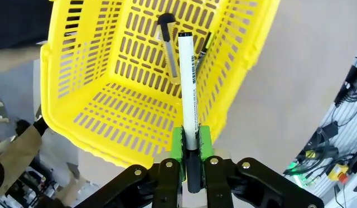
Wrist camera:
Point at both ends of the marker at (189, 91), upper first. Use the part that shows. (186, 32) and (191, 150)
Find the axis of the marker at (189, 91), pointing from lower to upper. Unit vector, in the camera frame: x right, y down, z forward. (-0.06, -0.92, -0.39)
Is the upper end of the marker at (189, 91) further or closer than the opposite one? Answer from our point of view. Closer.
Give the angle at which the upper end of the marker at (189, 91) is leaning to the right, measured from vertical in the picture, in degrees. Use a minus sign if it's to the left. -3
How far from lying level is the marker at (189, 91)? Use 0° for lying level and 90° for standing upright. 5°.
